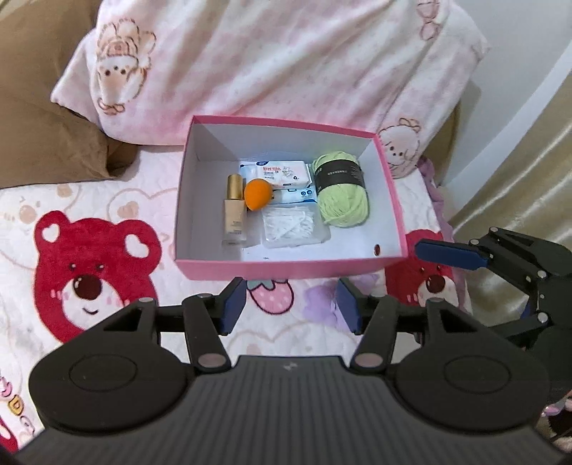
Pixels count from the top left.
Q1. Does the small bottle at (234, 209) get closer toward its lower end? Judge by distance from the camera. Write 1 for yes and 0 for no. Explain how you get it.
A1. Ends: lower (235, 244); upper (234, 174)
Axis, upper to lower (right, down, forward): (0.10, 0.91, -0.41)
Result: 1

